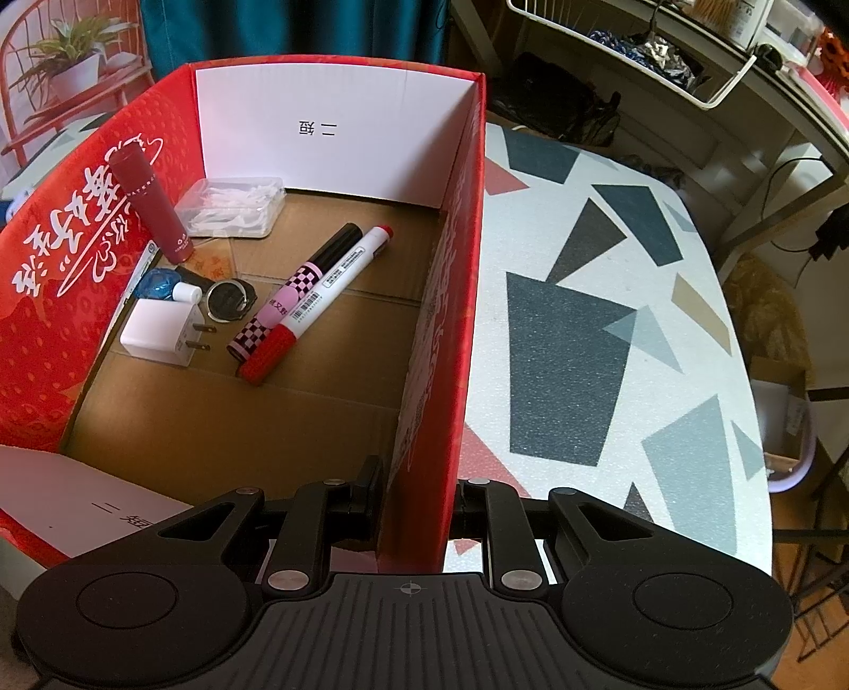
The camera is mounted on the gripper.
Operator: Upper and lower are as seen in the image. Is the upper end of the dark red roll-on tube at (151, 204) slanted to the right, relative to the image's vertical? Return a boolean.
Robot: false
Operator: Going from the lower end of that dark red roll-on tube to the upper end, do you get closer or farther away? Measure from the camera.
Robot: closer
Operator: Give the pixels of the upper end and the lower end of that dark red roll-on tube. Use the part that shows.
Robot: (119, 147) and (185, 260)
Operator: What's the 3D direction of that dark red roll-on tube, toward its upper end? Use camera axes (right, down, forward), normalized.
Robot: [-0.01, -0.52, -0.85]
